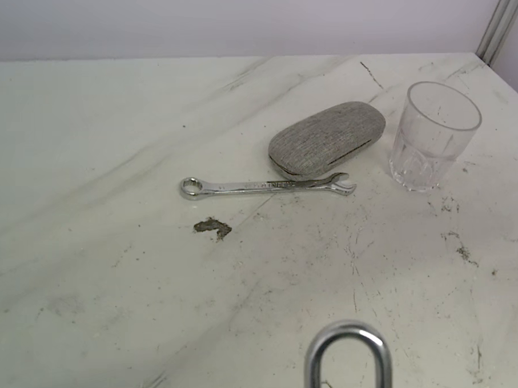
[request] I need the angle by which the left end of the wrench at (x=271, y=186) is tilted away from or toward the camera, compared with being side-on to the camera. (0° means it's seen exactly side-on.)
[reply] 12° toward
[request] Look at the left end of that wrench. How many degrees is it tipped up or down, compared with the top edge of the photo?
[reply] 3° down
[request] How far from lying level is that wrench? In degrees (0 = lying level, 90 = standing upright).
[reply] 0°
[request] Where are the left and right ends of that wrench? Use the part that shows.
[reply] (x=179, y=191) and (x=355, y=182)
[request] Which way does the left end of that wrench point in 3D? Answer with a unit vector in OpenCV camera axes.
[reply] [-0.98, 0.07, -0.17]
